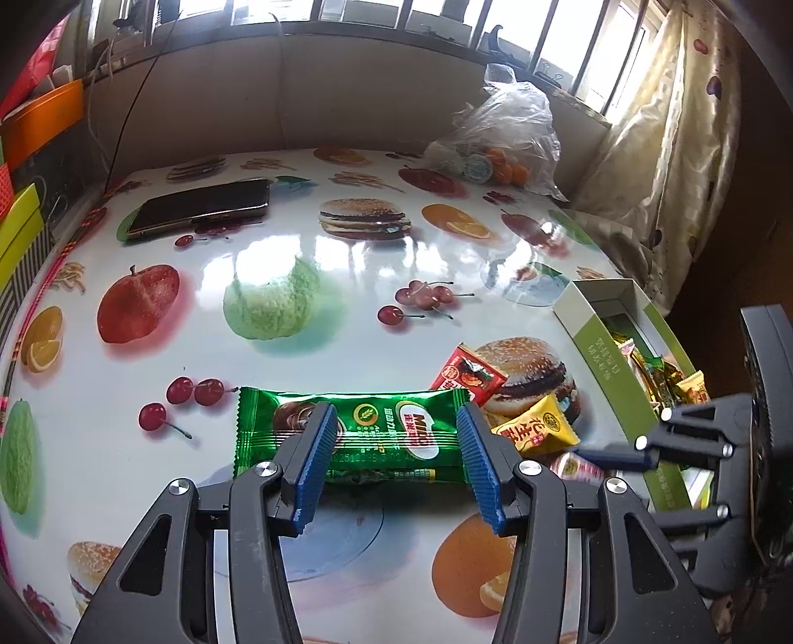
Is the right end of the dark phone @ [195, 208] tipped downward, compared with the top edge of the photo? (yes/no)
no
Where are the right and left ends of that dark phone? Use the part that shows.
[270, 195] and [123, 227]
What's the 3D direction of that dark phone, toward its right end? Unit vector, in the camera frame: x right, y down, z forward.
x=0.92, y=-0.16, z=0.36
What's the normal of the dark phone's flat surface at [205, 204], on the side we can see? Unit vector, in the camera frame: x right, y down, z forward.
x=0.19, y=-0.60, z=-0.77
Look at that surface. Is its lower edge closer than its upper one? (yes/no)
yes
